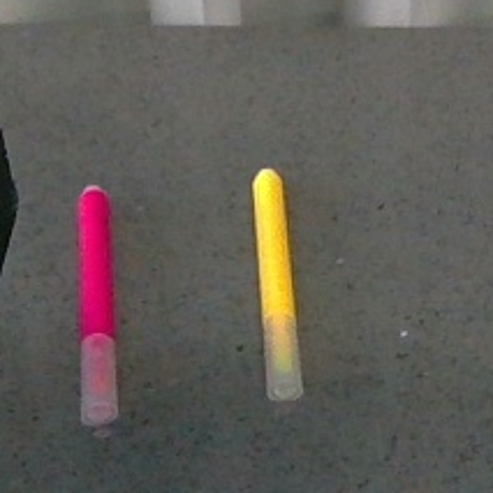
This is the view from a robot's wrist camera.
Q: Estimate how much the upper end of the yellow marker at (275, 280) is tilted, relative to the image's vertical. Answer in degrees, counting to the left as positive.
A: 5
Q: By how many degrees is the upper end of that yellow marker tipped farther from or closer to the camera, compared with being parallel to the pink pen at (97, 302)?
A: 0 degrees
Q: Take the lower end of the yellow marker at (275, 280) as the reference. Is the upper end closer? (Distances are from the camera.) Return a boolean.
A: false
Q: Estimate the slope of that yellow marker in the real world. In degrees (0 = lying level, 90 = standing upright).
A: 5 degrees
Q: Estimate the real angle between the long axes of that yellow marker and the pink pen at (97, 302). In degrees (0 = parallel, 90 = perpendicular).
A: 6 degrees
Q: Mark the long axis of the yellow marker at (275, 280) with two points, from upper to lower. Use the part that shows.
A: (266, 169) and (286, 400)
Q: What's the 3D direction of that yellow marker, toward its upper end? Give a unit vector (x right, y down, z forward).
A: [-0.05, -0.77, 0.63]
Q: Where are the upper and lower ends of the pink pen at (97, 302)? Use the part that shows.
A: (94, 186) and (99, 427)
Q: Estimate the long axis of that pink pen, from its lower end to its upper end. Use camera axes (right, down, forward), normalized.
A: [-0.15, -0.76, 0.63]
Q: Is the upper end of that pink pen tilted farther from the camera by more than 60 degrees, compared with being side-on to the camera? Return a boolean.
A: false
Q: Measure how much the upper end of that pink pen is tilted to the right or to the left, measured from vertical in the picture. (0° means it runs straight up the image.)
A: to the left by 1 degree
